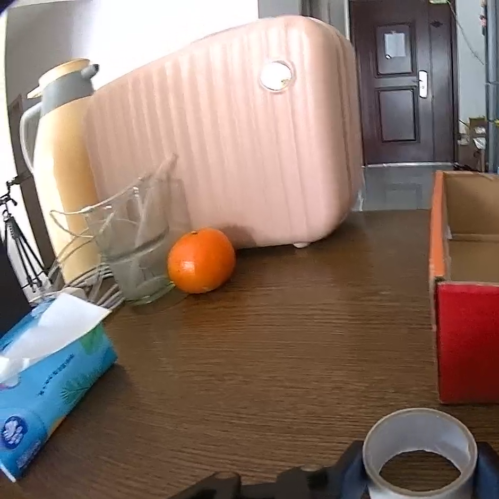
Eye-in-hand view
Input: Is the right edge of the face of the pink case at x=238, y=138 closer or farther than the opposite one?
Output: closer
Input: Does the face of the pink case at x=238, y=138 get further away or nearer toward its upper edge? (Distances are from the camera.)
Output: nearer
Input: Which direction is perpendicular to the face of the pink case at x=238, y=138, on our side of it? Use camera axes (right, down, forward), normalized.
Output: (-0.37, 0.42, -0.83)
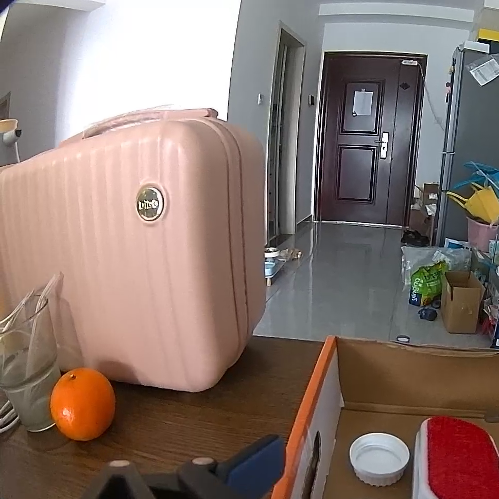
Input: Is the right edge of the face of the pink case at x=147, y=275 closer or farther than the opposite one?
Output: closer
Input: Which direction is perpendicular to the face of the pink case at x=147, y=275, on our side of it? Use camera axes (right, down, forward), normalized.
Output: (-0.32, 0.29, -0.90)
